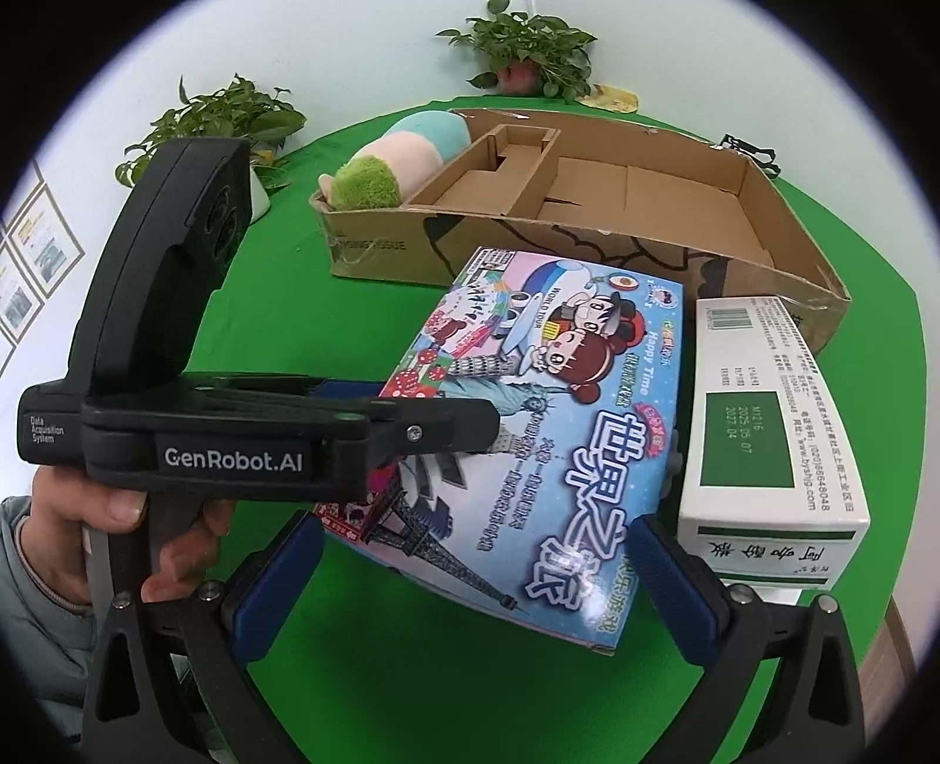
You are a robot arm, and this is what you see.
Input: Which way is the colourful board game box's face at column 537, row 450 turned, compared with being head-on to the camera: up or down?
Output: Up.
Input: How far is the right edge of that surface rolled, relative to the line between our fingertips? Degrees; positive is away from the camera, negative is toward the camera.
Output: -10
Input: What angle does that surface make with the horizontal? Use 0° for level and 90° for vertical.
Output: 2°.
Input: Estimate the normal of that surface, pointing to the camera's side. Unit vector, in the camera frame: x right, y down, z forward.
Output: [-0.17, -0.59, -0.79]
